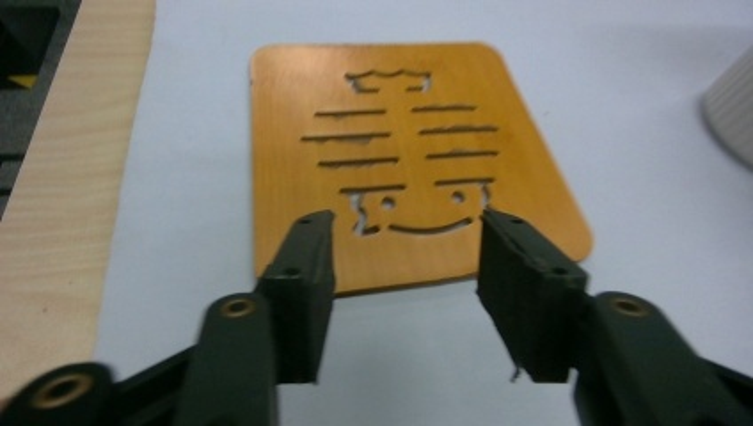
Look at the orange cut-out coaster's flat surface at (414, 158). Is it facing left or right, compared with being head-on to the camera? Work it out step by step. Normal (right, down, forward): [0.12, -0.52, -0.84]
Result: right
